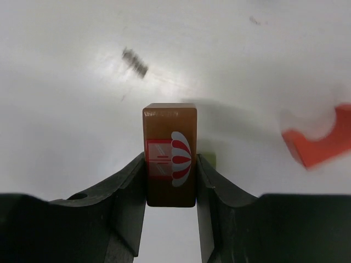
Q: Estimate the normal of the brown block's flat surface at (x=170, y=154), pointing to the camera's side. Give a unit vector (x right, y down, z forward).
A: x=-0.04, y=0.20, z=-0.98
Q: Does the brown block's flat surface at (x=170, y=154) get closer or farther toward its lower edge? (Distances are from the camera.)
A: farther
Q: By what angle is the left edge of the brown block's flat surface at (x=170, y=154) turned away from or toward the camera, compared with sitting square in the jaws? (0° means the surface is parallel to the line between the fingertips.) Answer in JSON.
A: {"direction": "none", "degrees": 0}
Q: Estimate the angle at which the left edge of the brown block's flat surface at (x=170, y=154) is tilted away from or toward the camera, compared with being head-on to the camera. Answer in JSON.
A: {"direction": "away", "degrees": 4}
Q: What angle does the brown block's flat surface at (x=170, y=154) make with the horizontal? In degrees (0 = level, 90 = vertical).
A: 7°
